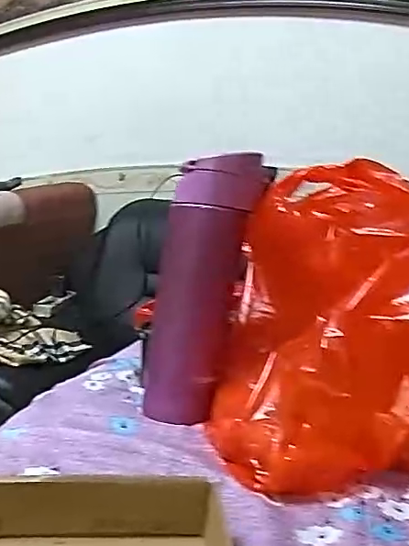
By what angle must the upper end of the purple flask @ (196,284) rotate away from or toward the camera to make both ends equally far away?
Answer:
Turn it 4 deg away from the camera
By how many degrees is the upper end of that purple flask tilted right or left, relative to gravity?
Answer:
4 deg right
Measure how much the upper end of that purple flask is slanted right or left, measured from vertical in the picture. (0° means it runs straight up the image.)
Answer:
10 deg right
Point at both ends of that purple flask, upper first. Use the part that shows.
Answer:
(223,147) and (177,424)
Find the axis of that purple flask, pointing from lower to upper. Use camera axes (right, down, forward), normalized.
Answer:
[0.14, -0.99, -0.04]
